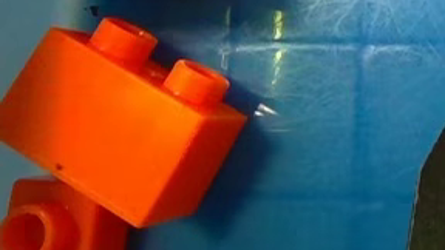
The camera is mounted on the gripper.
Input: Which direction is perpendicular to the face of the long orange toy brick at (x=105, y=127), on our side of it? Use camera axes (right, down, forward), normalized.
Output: x=-0.38, y=-0.03, z=-0.93
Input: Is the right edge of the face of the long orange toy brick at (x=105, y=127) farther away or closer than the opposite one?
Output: closer
